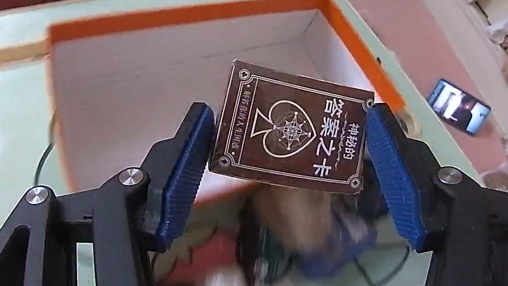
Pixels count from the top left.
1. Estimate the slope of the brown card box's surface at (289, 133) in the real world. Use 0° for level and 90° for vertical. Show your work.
Normal (right, down, forward): x=0.11, y=0.09, z=-0.99
Up: x=0.31, y=-0.40, z=-0.86
Result: 32°
